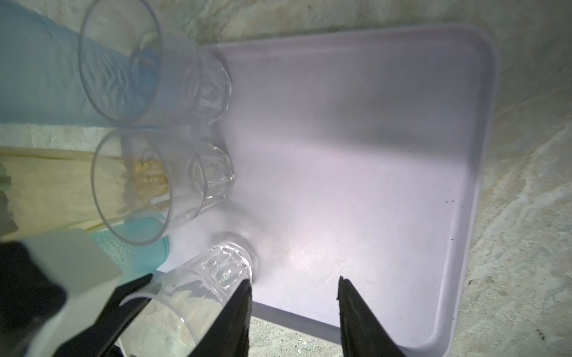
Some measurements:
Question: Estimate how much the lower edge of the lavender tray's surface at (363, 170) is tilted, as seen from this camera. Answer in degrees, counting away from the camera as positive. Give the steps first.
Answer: Normal (right, down, forward): (-0.33, 0.13, -0.94)
Result: 5

